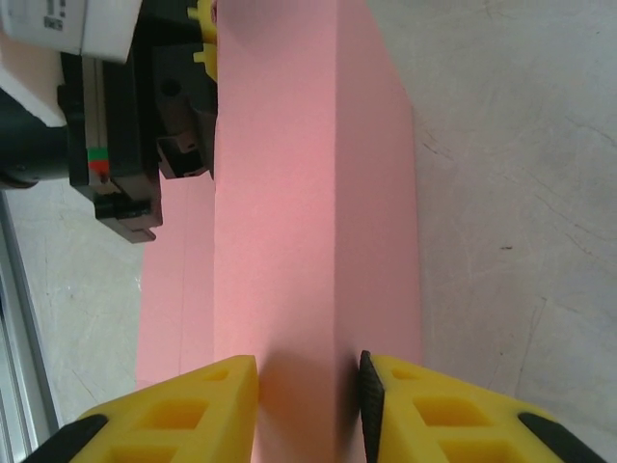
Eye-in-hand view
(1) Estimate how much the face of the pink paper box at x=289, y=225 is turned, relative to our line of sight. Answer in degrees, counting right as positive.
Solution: -26
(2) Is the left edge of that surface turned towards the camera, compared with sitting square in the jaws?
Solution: No
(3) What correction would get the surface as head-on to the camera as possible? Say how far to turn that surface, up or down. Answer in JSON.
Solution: {"turn": "down", "degrees": 9}
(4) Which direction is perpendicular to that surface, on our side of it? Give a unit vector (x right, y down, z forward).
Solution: (-0.39, -0.12, -0.91)
